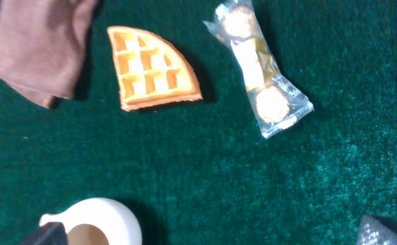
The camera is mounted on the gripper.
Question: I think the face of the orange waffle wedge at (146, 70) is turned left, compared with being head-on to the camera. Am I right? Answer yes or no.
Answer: yes

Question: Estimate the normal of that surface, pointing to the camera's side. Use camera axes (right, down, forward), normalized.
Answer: (-0.18, 0.00, -0.98)

